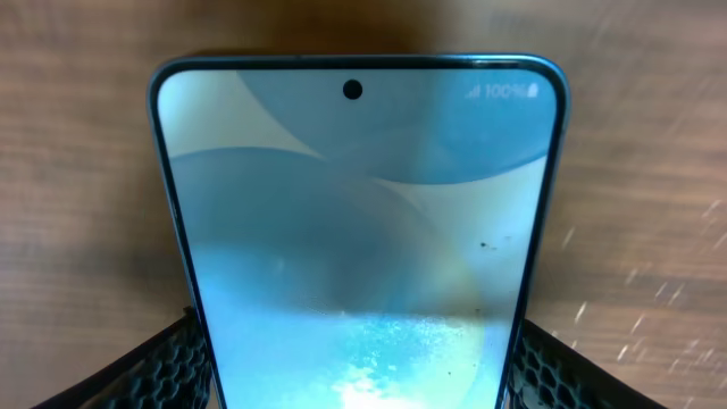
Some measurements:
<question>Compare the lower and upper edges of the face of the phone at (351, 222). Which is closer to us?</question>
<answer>The upper edge.</answer>
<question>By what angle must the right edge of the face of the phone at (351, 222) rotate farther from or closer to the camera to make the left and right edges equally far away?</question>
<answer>Turn it 4° farther from the camera.</answer>
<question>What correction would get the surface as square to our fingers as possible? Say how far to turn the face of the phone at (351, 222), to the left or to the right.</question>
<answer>Turn it 1° to the right.</answer>
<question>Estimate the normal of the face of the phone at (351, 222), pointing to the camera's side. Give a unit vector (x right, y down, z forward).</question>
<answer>[-0.03, 0.41, -0.91]</answer>
